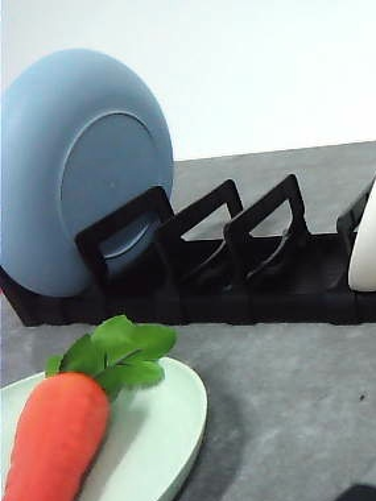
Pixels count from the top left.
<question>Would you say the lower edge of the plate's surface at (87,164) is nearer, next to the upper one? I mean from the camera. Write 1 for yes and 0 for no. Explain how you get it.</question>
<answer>Normal (right, down, forward): x=0.84, y=0.26, z=-0.48
Result: 0</answer>
